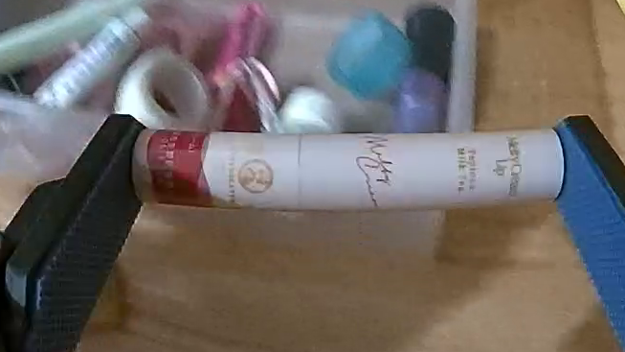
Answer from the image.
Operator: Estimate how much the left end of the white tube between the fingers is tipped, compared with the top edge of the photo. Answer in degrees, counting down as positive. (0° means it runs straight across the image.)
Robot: 1
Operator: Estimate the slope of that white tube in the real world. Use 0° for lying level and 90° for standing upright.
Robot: 7 degrees
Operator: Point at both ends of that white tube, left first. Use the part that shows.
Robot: (132, 167) and (565, 163)
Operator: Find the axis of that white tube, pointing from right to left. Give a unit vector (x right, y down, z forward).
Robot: x=-1.00, y=0.00, z=0.01
